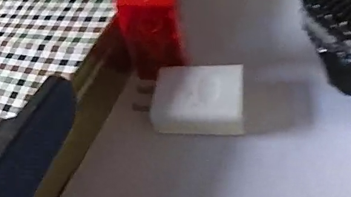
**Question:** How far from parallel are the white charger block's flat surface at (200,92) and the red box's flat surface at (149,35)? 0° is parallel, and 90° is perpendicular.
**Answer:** 86 degrees.

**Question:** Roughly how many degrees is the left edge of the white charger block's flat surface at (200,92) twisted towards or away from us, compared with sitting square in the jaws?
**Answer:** 7 degrees away from us.

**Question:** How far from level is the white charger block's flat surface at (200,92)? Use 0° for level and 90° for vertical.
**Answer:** 4 degrees.

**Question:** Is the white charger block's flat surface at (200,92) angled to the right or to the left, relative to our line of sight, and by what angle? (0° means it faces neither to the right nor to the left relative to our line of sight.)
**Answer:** 12 degrees to the left.

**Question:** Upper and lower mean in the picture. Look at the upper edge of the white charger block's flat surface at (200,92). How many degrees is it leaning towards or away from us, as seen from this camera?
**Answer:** 34 degrees away from us.

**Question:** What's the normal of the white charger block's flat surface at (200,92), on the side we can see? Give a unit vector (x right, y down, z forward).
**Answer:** [-0.21, -0.55, -0.81]

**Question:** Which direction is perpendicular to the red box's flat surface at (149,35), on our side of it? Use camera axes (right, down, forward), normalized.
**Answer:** [-0.10, 0.80, -0.60]

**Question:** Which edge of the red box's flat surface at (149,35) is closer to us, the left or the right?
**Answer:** The right edge.

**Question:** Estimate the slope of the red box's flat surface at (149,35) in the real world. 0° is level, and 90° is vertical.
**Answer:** 90 degrees.

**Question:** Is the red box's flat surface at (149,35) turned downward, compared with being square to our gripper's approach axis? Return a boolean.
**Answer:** True

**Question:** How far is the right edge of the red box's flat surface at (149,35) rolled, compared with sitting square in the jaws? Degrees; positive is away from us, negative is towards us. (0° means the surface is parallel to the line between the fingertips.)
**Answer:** 0

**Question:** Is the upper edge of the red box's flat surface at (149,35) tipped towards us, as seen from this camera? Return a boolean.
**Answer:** True

